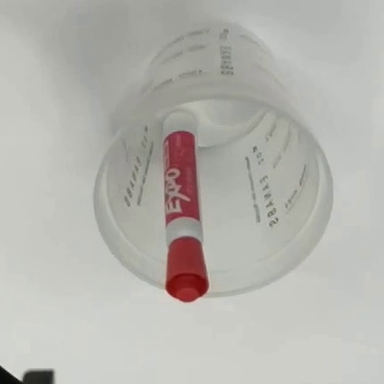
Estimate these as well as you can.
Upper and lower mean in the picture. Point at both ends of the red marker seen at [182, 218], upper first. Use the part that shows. [176, 130] and [188, 302]
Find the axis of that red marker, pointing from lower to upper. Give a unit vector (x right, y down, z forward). x=-0.06, y=-0.64, z=0.77
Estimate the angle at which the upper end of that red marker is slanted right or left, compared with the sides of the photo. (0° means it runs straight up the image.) 4 degrees left
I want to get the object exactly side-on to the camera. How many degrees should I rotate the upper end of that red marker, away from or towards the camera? turn it 49 degrees towards the camera
